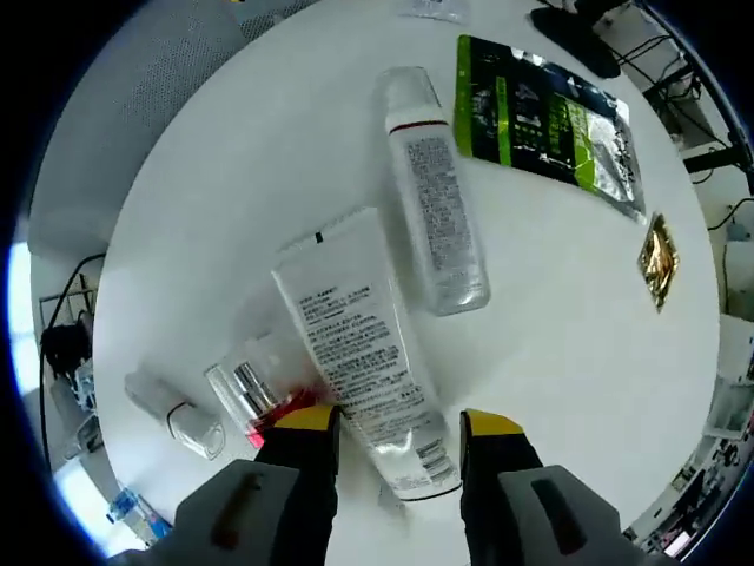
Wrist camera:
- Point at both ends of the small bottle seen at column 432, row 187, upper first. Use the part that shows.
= column 398, row 66 and column 455, row 313
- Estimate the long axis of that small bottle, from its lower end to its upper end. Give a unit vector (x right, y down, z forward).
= x=-0.17, y=-0.98, z=0.00
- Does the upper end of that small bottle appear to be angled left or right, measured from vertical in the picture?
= Left
